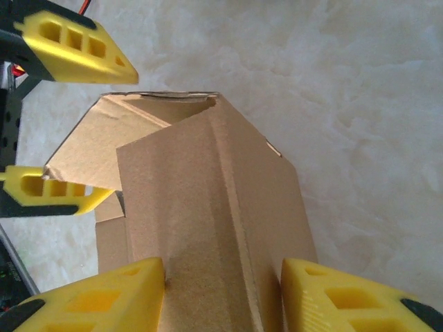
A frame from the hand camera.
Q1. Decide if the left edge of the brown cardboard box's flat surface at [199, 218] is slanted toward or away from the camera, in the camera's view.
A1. away from the camera

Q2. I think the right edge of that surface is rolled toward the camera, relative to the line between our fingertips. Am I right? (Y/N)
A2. Y

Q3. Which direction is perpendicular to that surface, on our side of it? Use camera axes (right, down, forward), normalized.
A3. (-0.50, -0.08, -0.86)

